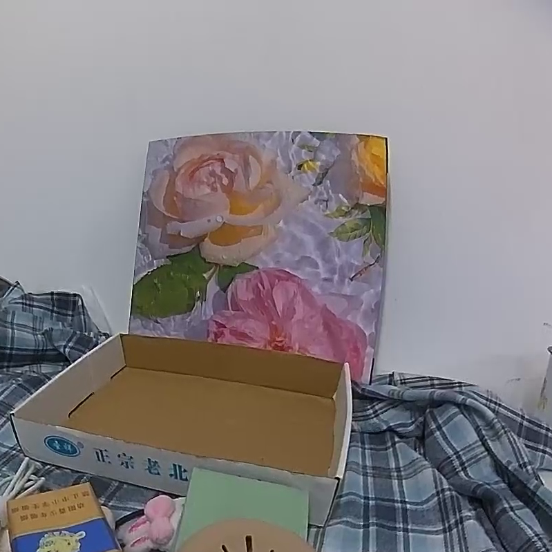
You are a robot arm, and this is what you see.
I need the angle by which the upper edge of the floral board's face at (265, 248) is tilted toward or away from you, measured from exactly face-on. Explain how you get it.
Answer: Normal (right, down, forward): (-0.24, -0.18, -0.95)
Result: Away by 14°
